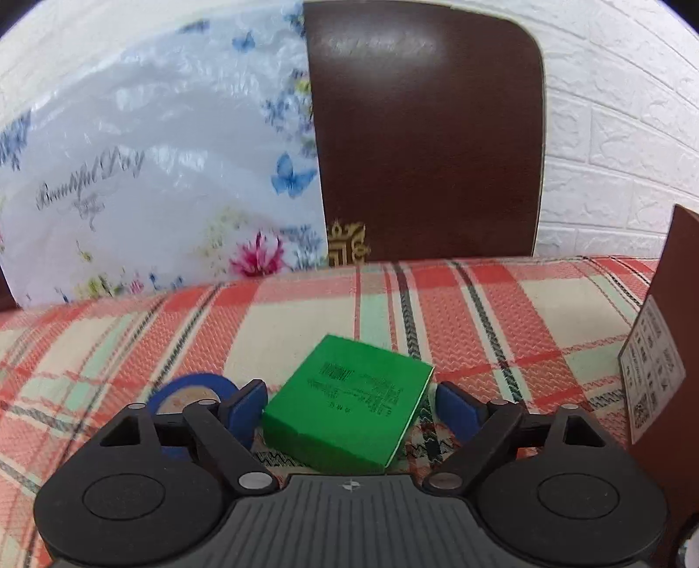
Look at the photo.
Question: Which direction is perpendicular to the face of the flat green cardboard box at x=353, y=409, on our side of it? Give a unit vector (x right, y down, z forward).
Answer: x=-0.06, y=-0.83, z=-0.56

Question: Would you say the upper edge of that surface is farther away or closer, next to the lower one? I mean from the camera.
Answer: farther away

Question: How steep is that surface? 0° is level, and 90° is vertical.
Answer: 2 degrees

